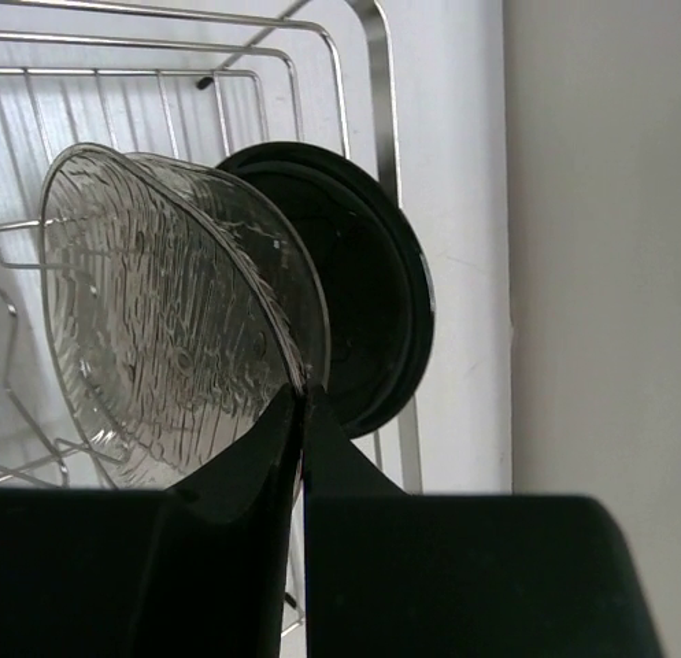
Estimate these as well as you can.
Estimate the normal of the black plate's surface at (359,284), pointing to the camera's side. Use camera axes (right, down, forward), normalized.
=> (-0.44, 0.25, -0.86)
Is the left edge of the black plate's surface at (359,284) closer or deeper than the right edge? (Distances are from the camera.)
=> Deeper.
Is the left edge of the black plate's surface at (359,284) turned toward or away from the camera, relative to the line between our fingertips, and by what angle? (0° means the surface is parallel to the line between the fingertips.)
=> Away from the camera by 28°.
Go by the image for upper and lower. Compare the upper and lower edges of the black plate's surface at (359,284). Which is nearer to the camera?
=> The upper edge.
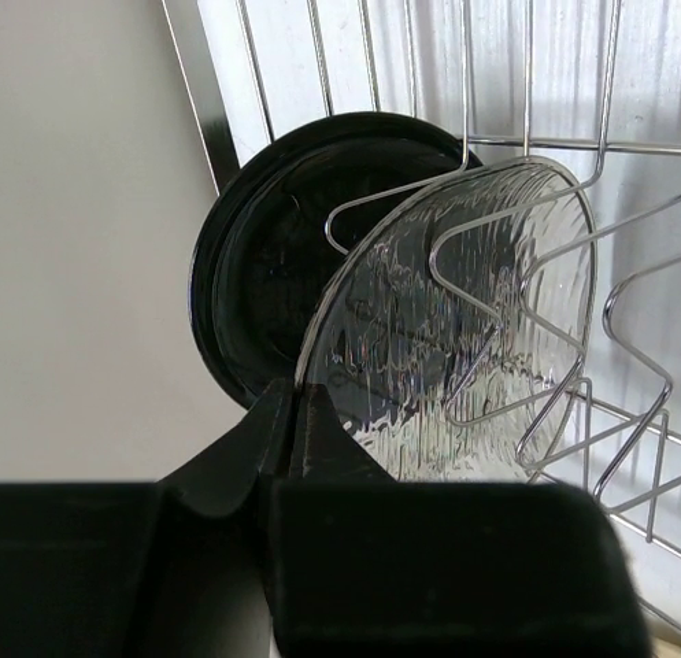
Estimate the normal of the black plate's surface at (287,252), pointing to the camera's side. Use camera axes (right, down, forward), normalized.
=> (0.24, 0.40, -0.89)
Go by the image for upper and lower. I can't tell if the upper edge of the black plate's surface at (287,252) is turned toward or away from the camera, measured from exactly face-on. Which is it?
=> Toward the camera.
